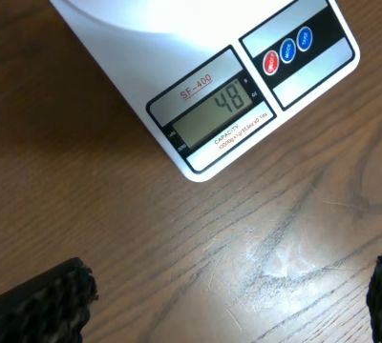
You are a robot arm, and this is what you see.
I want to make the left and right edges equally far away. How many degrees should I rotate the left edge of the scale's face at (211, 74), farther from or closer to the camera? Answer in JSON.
{"turn": "farther", "degrees": 10}

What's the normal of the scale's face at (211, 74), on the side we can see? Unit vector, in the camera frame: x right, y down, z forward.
(0.10, 0.14, -0.99)

